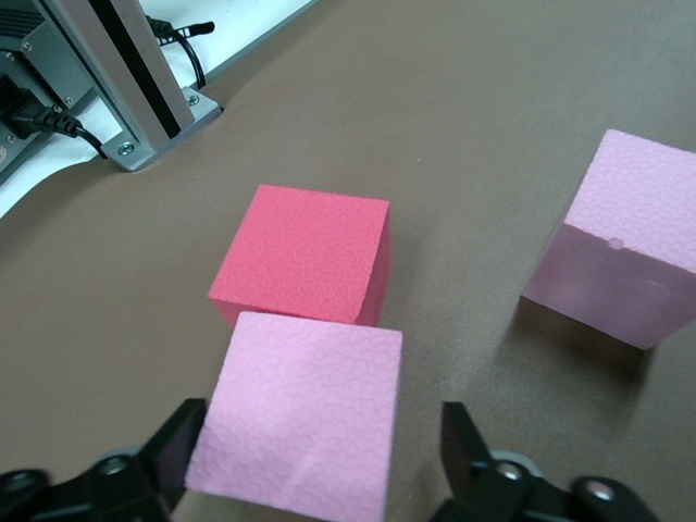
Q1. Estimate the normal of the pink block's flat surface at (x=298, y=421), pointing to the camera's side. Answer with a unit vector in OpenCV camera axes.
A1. [-0.10, -0.52, -0.85]

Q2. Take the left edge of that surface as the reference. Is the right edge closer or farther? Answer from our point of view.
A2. closer

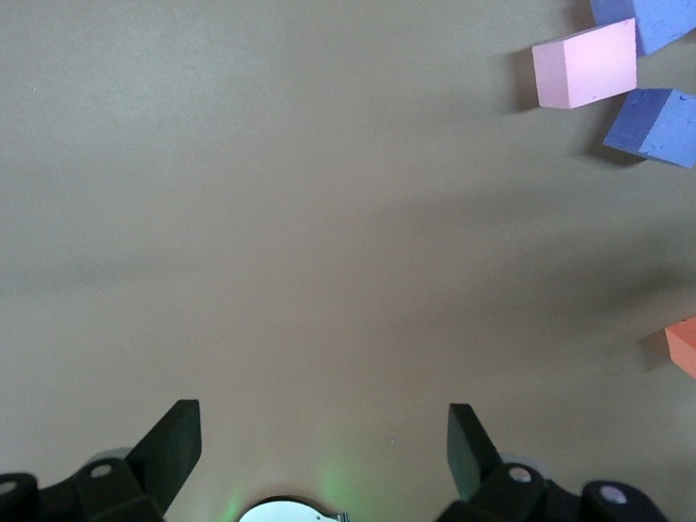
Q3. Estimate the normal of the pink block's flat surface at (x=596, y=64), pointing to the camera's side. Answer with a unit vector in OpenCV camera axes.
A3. [0.05, 0.37, -0.93]

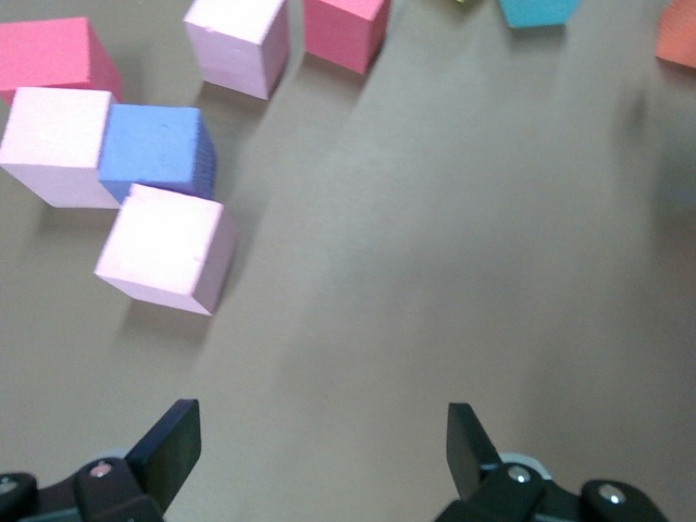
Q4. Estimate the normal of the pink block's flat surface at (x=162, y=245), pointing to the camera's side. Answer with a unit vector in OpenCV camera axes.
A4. [0.06, -0.30, -0.95]

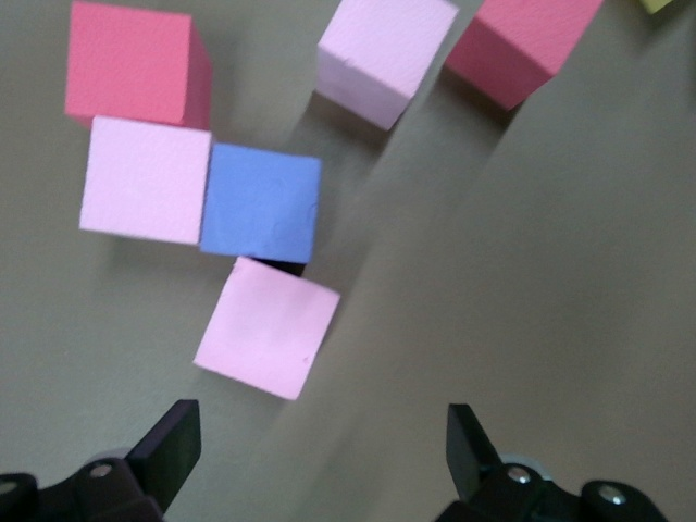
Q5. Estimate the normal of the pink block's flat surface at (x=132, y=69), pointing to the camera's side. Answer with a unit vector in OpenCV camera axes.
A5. [0.10, 0.02, -0.99]

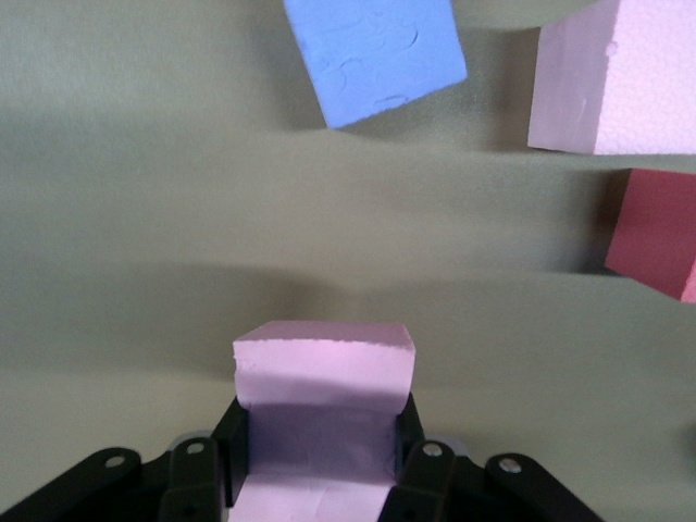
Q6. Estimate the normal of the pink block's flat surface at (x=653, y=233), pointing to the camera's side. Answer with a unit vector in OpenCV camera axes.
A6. [-1.00, -0.07, -0.07]

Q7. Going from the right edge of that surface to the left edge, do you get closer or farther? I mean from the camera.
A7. farther

